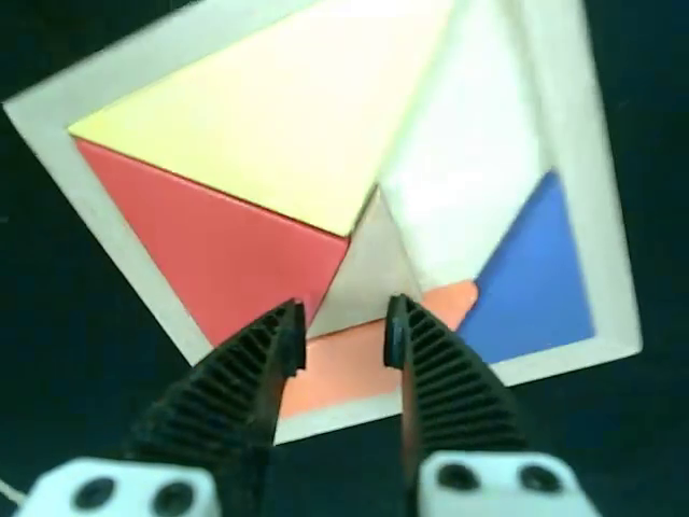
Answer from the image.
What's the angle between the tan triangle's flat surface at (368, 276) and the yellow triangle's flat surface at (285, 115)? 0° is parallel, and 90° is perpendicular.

1 deg

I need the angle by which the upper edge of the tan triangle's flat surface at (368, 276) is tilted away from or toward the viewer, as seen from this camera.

33 deg toward the viewer

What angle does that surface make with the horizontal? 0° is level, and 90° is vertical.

0 deg

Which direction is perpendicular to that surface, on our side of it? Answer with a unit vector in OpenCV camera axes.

[-0.03, 0.51, -0.86]

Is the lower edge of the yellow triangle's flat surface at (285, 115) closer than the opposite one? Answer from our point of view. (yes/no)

no

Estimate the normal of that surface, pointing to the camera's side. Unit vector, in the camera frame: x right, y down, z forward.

[-0.01, 0.52, -0.85]

